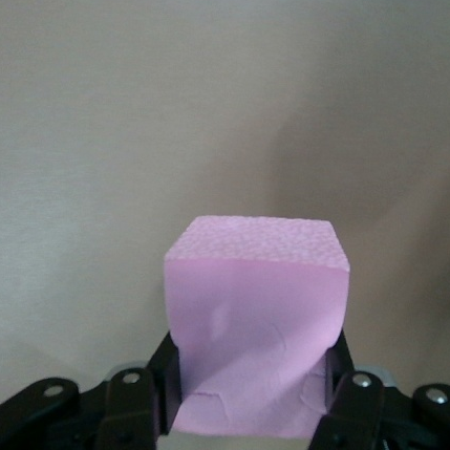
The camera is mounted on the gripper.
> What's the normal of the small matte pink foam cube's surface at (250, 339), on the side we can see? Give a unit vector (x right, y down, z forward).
[-0.14, 0.26, -0.96]
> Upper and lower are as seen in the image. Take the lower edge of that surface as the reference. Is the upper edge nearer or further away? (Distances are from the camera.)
nearer
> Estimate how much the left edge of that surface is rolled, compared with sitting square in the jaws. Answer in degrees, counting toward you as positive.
0
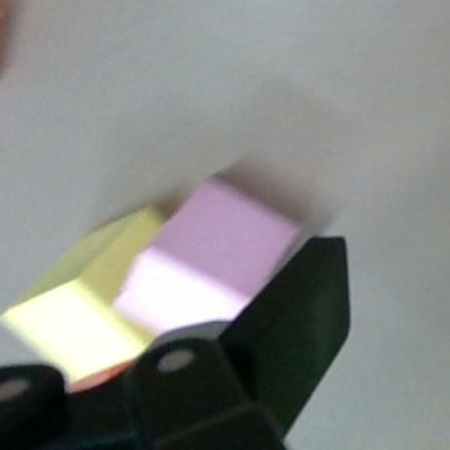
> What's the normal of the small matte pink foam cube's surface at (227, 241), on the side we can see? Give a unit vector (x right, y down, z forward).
[0.27, -0.54, -0.80]
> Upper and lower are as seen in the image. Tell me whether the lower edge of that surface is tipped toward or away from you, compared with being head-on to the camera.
toward me
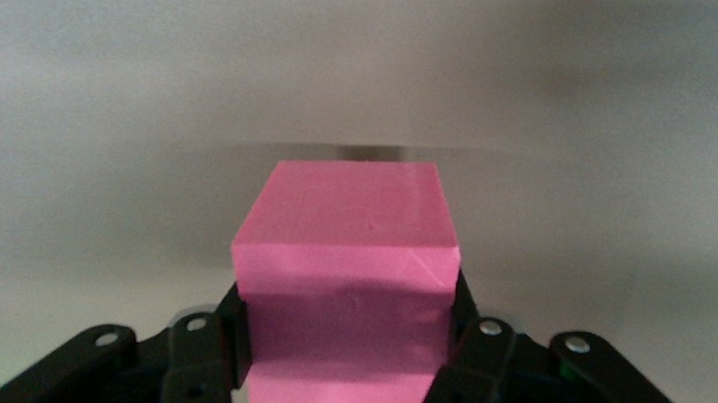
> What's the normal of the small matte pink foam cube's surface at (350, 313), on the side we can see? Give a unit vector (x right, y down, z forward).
[-0.02, 0.46, -0.89]
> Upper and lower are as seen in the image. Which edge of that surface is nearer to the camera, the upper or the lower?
the upper edge
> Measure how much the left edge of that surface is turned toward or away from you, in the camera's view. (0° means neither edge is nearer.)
3° away from me
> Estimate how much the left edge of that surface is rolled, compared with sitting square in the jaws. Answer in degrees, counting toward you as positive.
1
